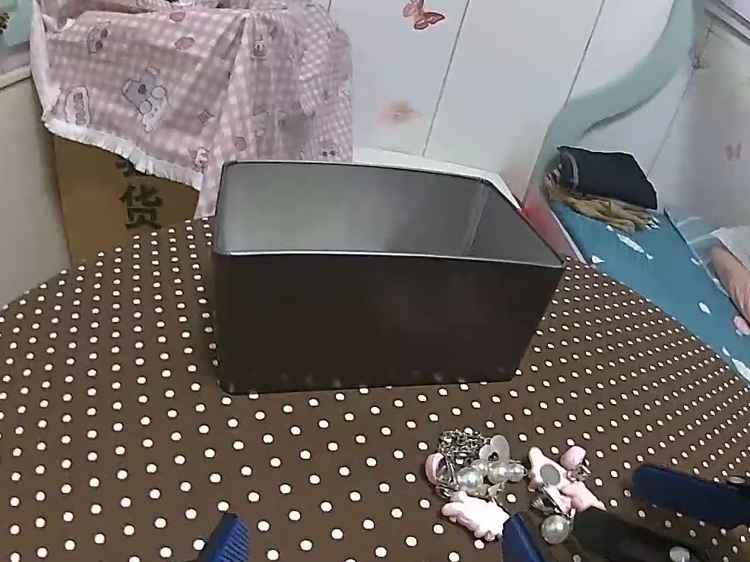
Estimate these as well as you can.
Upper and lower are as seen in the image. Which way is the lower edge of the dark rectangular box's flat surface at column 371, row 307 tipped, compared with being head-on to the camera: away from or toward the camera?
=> away
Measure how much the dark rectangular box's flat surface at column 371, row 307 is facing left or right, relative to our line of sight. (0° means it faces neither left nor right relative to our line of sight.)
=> 16 degrees right
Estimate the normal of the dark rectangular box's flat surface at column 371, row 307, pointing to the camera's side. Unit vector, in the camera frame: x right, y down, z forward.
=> [0.22, 0.58, -0.79]
